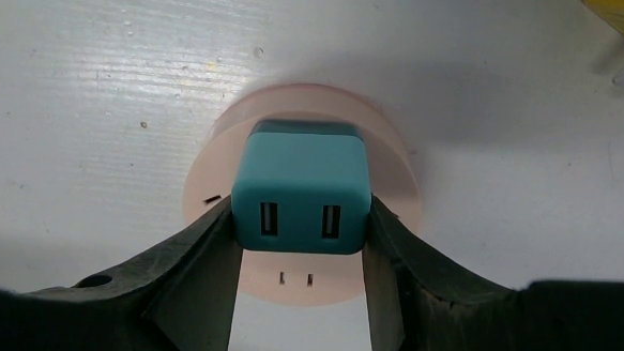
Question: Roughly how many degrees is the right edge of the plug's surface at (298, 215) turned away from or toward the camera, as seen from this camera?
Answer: 4 degrees toward the camera

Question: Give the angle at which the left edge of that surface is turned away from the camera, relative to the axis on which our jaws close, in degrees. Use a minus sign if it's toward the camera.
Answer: 0

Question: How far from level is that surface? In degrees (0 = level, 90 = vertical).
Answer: 6 degrees

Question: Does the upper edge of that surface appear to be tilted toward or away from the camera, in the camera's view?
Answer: Toward the camera

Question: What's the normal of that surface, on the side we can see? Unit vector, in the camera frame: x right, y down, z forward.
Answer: x=-0.03, y=0.42, z=-0.91

